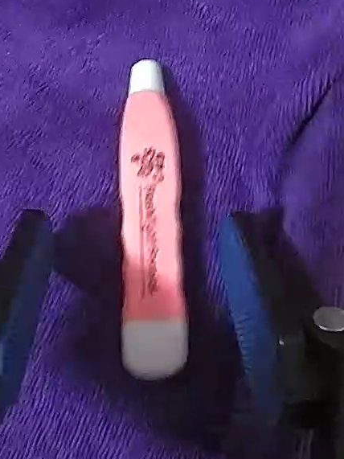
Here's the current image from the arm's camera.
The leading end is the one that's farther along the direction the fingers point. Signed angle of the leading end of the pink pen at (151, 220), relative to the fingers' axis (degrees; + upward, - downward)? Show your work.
Ends: upper (146, 59); lower (156, 380)
Axis, lower to upper (right, down, forward): x=-0.05, y=-0.97, z=0.24
Fingers: x=-0.07, y=-0.50, z=0.86
Result: 46
